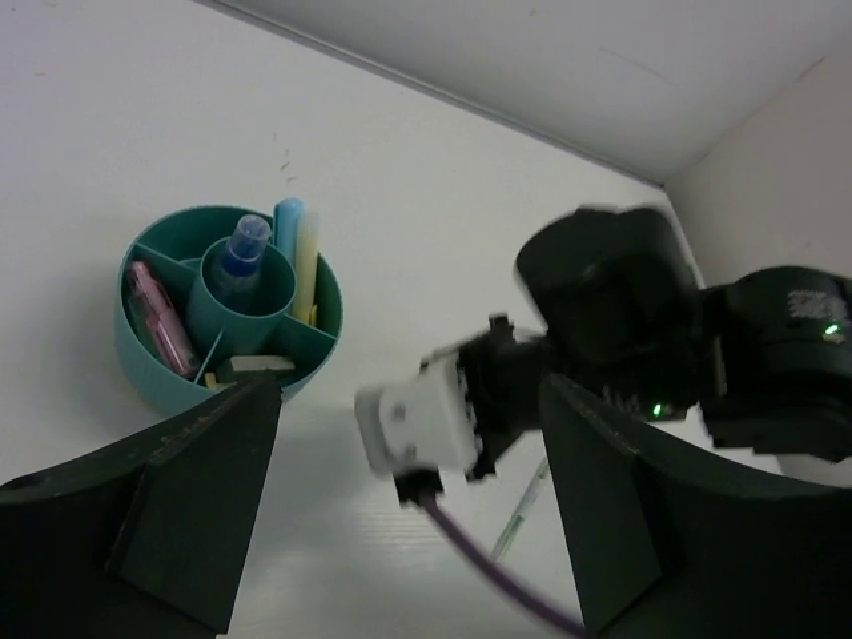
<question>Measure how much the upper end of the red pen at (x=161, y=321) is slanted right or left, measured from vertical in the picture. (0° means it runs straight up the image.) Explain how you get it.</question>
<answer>Ends: upper (x=133, y=262); lower (x=188, y=378)
Result: left by 25 deg</answer>
